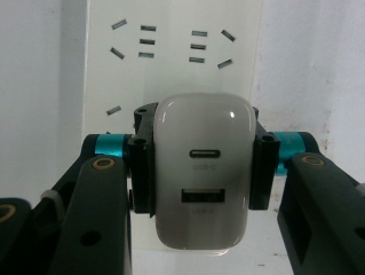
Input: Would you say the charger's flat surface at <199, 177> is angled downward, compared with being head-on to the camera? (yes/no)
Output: yes
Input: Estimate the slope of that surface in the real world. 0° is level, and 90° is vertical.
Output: 3°
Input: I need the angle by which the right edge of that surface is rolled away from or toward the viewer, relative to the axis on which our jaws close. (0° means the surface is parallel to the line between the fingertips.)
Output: toward by 2°
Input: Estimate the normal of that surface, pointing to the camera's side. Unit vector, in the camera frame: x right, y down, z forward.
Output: (0.01, 0.19, -0.98)
